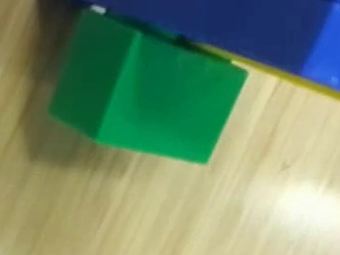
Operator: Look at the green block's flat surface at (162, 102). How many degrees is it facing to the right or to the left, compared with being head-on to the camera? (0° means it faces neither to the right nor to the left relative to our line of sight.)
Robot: to the right by 42°
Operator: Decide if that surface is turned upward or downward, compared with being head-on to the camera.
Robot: downward
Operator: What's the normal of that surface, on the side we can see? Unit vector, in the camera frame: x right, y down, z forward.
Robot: (0.64, 0.37, -0.68)
